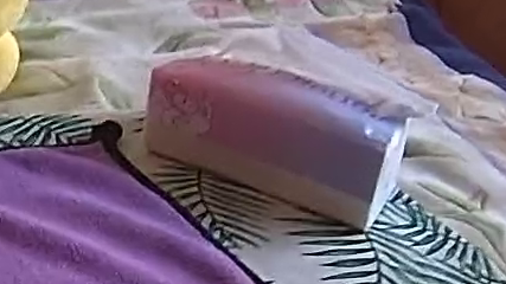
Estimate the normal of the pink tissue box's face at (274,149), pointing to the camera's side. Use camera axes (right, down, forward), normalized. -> x=-0.33, y=0.24, z=-0.91
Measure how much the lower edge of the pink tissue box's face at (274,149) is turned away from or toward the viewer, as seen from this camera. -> Away from the viewer by 15 deg
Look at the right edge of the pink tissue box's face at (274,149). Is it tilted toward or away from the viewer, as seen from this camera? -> Toward the viewer
